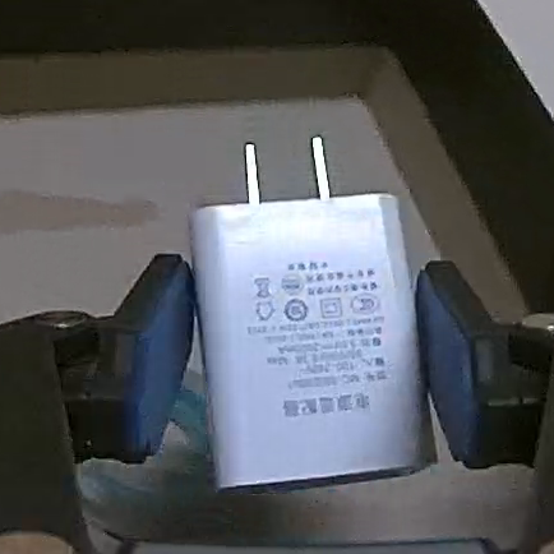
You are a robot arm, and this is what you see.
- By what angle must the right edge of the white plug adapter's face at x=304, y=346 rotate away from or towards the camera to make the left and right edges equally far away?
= turn it 4 degrees towards the camera
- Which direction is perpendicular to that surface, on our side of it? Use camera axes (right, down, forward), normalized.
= (0.04, -0.14, -0.99)
